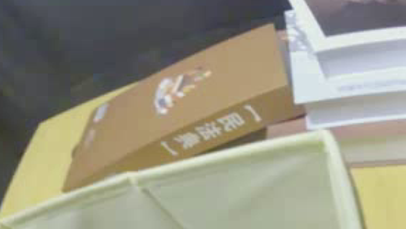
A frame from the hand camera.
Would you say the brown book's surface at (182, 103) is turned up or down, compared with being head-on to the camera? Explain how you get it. Normal (right, down, forward): [-0.58, -0.69, -0.43]
Result: Up.
